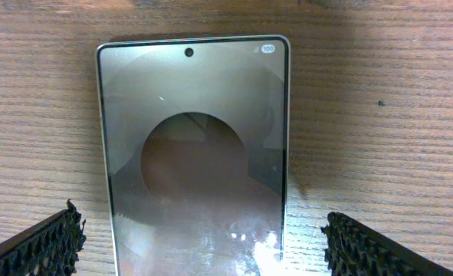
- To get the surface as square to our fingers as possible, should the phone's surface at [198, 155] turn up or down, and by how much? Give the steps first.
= Normal (right, down, forward): (0.02, 0.19, -0.98)
Fingers: (-0.06, -0.44, 0.90)
Result: Turn it down by 15°.
